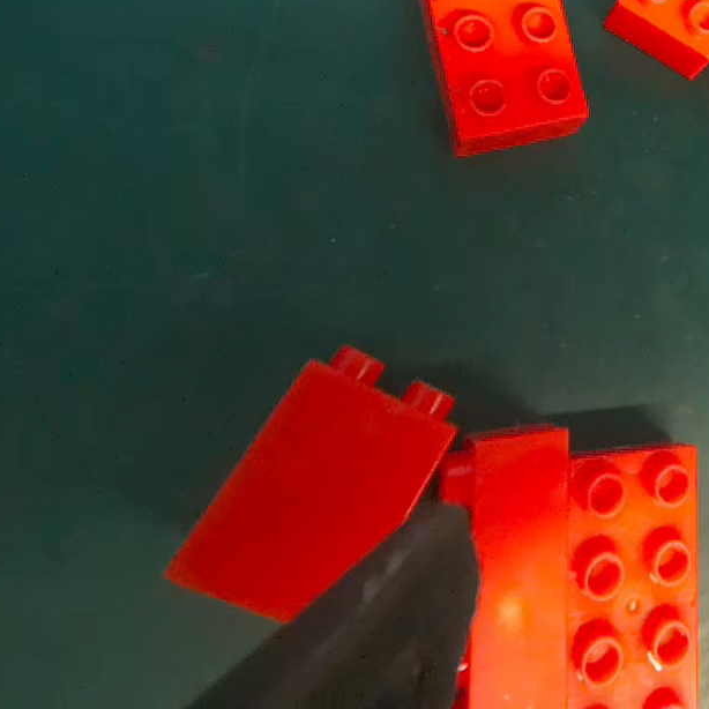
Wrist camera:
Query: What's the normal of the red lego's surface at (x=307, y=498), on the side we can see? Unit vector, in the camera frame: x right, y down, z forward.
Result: x=-0.05, y=0.01, z=-1.00
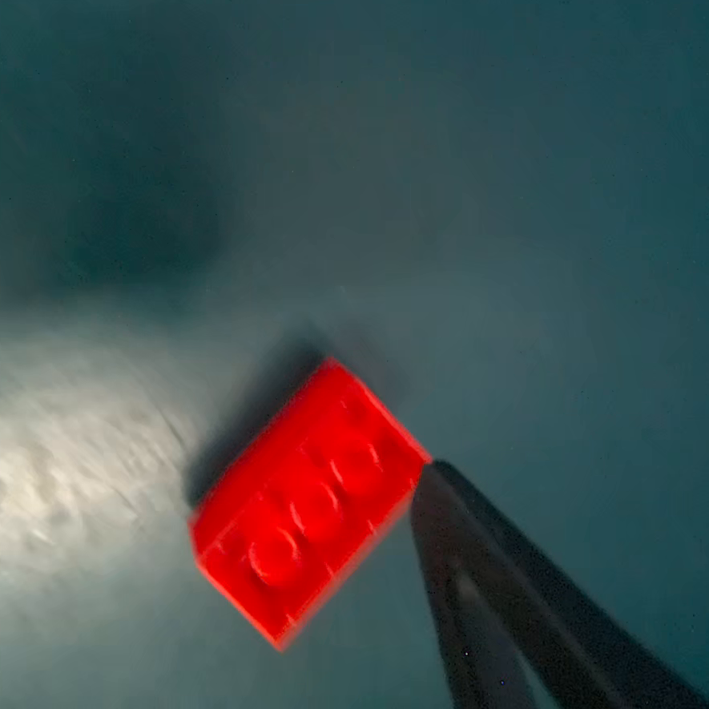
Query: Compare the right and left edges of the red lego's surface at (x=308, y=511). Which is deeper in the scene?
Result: the right edge
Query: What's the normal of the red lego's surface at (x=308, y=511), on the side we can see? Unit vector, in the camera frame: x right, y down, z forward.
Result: x=0.42, y=0.23, z=-0.88
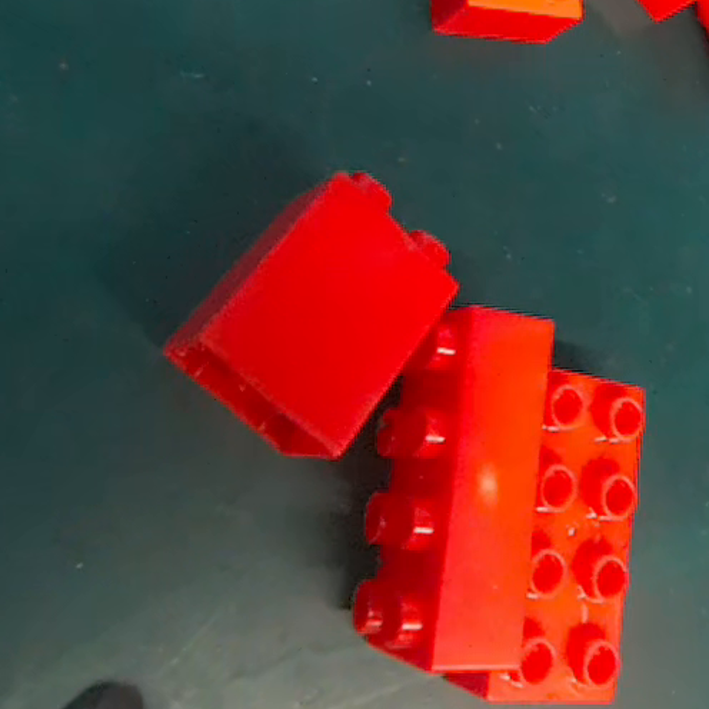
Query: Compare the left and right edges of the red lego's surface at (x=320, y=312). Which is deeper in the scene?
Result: the right edge
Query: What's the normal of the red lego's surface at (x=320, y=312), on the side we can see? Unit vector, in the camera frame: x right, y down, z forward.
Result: x=0.31, y=0.00, z=-0.95
